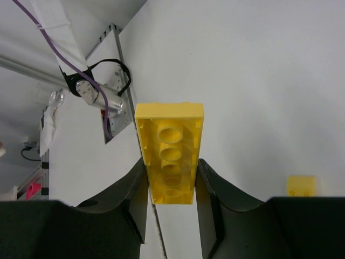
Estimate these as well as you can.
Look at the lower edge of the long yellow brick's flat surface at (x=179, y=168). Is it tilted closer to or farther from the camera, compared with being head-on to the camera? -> Farther from the camera.
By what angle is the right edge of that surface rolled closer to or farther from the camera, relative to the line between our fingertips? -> 0 degrees.
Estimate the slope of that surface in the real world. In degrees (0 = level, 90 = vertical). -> 68 degrees.
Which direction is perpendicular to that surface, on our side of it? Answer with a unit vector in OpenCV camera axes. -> (0.00, 0.69, -0.73)
